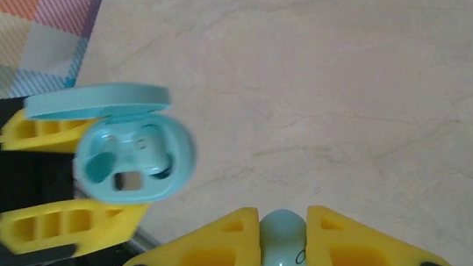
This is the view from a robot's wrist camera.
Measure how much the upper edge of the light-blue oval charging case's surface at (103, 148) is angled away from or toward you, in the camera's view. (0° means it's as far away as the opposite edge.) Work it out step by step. Normal (right, down, forward): x=-0.34, y=-0.02, z=-0.94
Result: 0 deg
